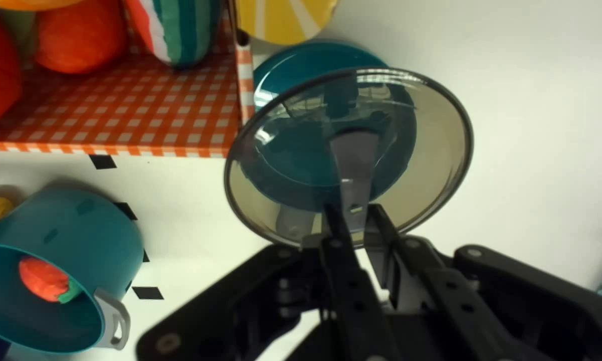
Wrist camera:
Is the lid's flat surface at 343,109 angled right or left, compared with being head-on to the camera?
right
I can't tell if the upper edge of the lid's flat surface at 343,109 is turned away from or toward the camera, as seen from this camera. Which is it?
toward the camera
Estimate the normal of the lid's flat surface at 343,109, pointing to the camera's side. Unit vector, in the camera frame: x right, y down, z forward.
[0.12, 0.62, -0.77]
